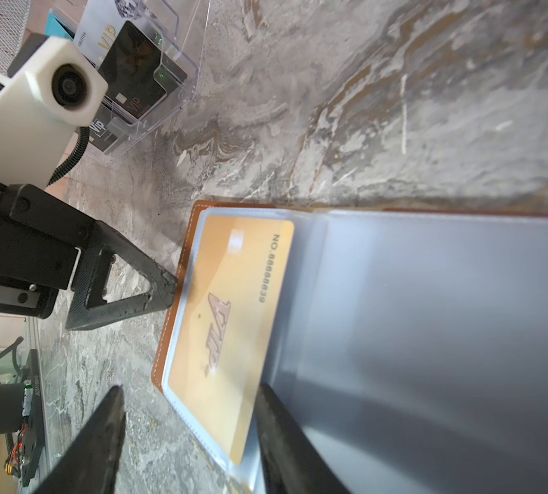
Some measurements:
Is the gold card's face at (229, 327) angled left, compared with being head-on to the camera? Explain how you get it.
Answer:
Normal (right, down, forward): x=-0.60, y=-0.19, z=-0.78
Result: Yes.
